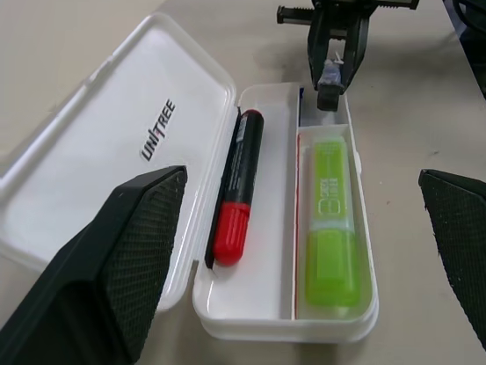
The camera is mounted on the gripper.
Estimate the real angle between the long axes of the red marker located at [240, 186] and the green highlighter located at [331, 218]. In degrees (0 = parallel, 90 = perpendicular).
2 deg
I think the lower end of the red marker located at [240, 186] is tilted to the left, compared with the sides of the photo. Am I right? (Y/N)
Y
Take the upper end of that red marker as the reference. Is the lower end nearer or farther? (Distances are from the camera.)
Nearer
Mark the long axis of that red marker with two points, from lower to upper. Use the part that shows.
[225, 265] and [254, 110]
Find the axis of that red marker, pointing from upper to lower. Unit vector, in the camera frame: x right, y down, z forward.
[-0.13, 0.74, -0.66]
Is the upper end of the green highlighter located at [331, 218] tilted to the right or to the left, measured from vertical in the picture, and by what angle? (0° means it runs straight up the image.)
To the left by 1 deg
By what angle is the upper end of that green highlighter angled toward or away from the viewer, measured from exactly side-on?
Away from the viewer by 40 deg
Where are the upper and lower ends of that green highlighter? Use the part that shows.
[330, 137] and [333, 306]
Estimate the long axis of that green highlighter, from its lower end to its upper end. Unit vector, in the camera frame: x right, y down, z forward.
[0.17, -0.73, 0.67]
